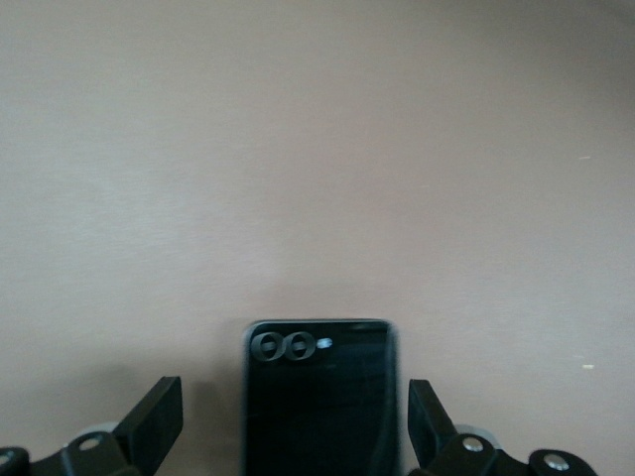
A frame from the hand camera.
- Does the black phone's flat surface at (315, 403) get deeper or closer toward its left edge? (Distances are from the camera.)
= closer
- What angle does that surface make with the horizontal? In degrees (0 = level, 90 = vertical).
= 2 degrees
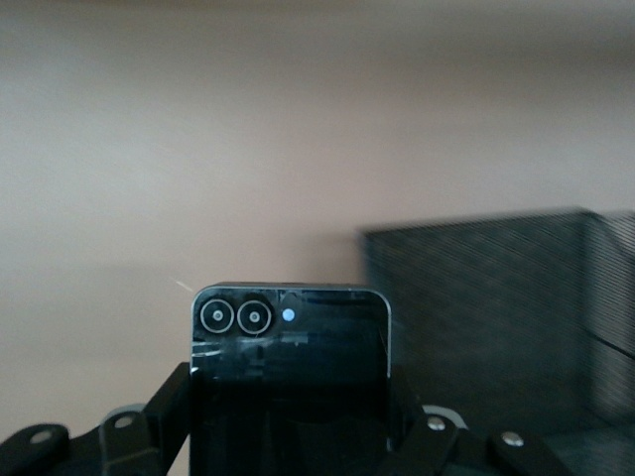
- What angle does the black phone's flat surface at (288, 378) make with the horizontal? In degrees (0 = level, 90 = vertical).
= 11 degrees
